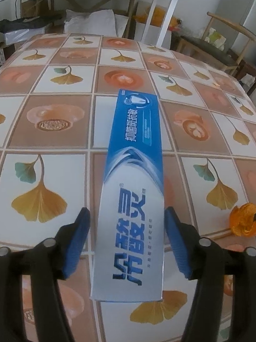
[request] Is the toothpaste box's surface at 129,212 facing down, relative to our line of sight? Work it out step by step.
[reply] Normal (right, down, forward): x=0.16, y=-0.50, z=-0.85
Result: no
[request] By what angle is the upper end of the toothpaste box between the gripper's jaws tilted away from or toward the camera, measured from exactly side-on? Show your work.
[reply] Ends: upper 139,90; lower 124,303
Axis, lower to upper (right, down, forward): x=0.08, y=-0.86, z=0.51
Result: 34° away
